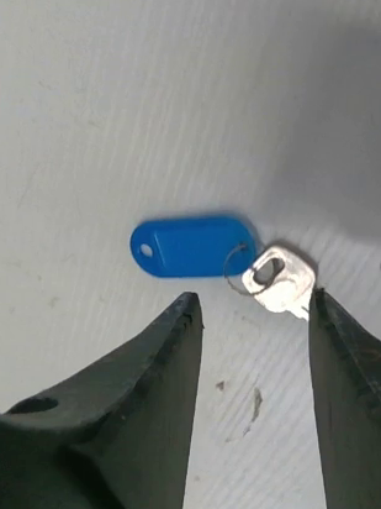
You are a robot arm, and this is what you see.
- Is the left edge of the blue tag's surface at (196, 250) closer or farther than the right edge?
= Farther
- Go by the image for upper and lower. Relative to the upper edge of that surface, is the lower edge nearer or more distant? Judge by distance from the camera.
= More distant
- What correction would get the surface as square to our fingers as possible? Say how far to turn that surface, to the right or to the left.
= Turn it right by 17 deg
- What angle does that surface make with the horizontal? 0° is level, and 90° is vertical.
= 2 deg
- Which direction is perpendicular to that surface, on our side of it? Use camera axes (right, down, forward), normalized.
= (-0.38, 0.48, -0.79)
